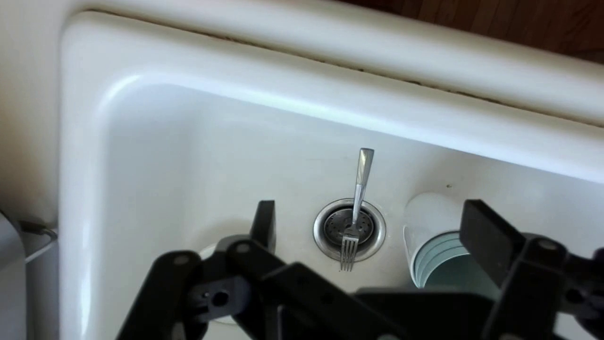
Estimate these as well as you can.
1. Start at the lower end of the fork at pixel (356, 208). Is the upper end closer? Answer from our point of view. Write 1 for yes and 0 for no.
1
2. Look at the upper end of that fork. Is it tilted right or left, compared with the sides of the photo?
right
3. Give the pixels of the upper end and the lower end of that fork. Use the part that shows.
(367, 148) and (345, 270)
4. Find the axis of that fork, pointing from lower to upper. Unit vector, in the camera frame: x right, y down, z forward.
[0.10, -0.92, -0.39]
